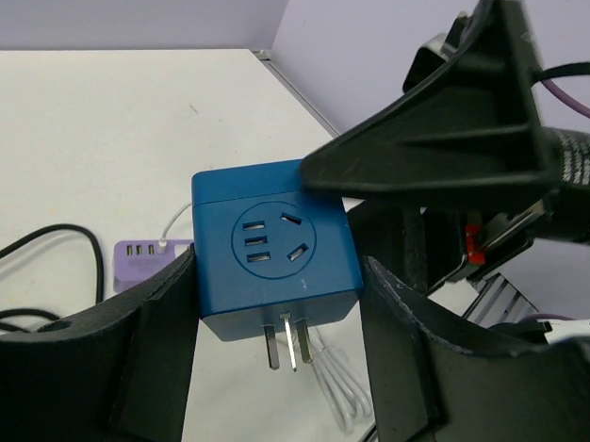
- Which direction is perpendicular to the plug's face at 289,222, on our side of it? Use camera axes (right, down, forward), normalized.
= [0.02, -0.47, -0.88]
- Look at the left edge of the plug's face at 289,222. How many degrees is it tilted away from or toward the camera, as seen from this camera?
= 0°
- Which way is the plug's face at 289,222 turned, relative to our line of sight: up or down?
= up
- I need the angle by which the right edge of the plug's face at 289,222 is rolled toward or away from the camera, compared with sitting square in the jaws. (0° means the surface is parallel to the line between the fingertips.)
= away by 2°
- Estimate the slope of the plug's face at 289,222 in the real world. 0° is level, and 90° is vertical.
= 25°
